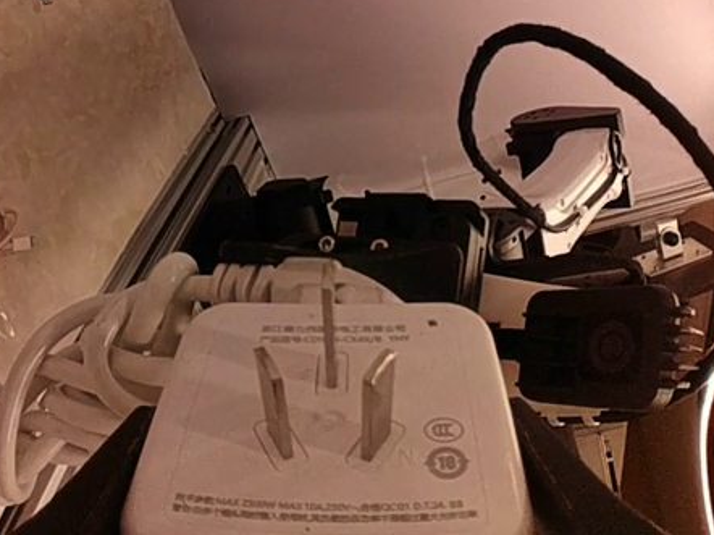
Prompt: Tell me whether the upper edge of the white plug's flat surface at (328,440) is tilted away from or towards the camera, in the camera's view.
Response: Away from the camera

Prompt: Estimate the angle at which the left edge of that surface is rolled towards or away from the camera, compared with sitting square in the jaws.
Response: Away from the camera by 1 degree

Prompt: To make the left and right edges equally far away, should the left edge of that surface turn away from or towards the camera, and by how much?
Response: Turn it towards the camera by 2 degrees

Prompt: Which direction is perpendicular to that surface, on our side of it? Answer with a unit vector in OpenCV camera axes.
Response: (0.00, -0.76, -0.65)

